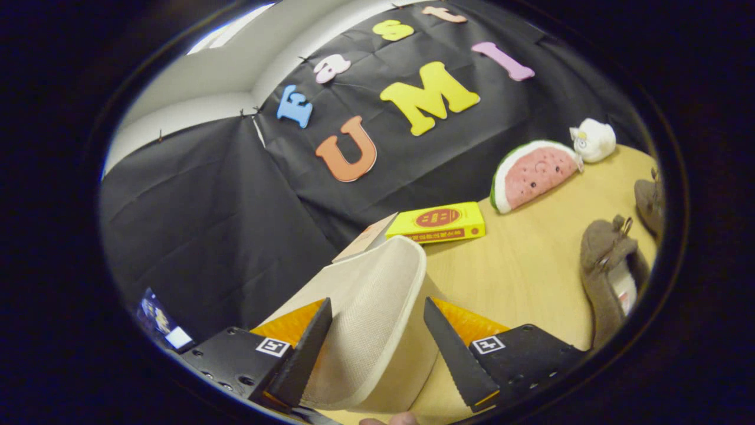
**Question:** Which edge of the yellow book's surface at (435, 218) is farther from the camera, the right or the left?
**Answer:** Left

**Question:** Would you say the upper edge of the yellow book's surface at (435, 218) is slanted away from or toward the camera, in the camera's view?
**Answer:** Away

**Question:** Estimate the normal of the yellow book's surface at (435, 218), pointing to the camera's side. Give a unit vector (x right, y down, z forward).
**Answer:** x=-0.34, y=-0.88, z=-0.34

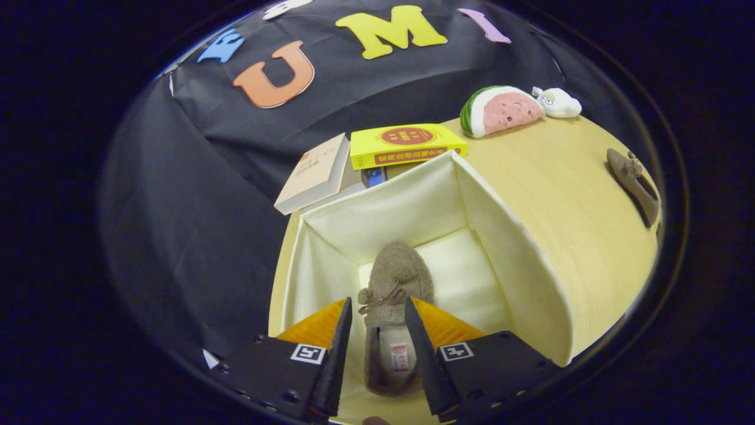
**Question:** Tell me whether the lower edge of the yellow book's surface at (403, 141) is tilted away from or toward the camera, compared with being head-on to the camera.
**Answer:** Toward

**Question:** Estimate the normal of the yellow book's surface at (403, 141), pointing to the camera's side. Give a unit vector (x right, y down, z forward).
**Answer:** x=-0.13, y=-0.64, z=-0.75

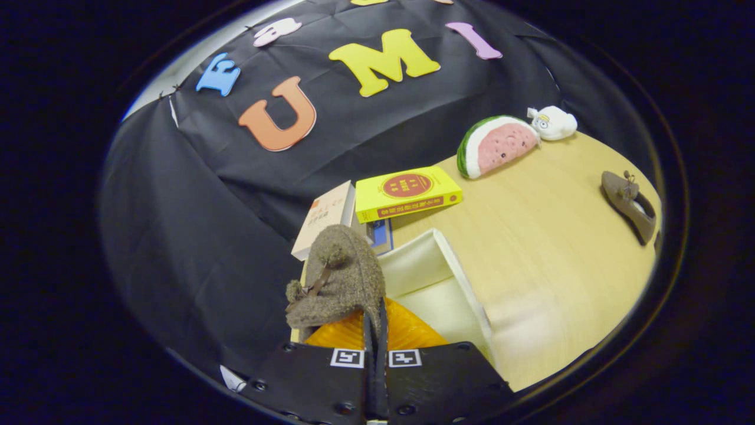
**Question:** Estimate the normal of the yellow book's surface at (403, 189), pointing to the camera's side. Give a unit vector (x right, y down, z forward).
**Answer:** x=-0.20, y=-0.74, z=-0.65

